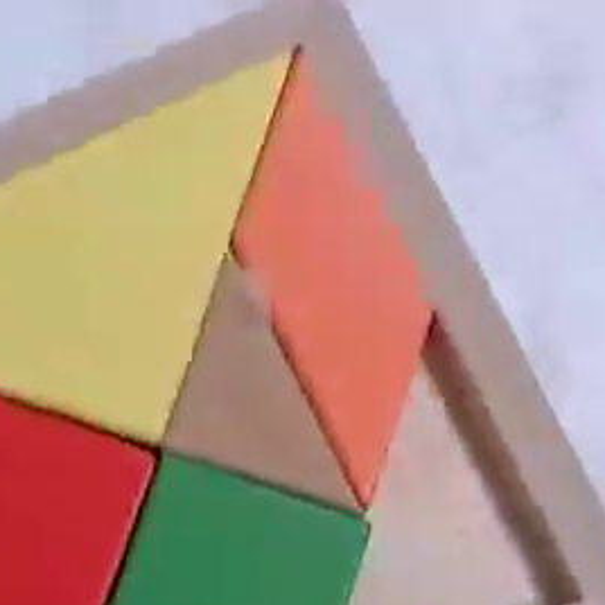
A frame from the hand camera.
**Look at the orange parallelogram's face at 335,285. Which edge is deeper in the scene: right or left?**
Right

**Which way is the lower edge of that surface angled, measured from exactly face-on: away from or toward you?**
Toward

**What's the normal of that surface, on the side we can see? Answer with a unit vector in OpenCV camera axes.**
[0.14, -0.29, -0.95]

